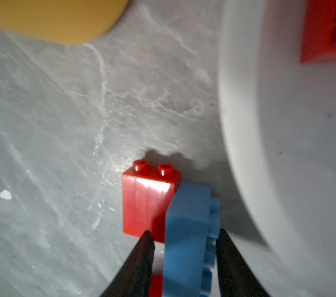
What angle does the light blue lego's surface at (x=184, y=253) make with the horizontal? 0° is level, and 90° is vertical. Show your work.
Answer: Normal (right, down, forward): x=-0.23, y=0.19, z=-0.95
Up: x=-0.28, y=0.24, z=-0.93
Result: 4°
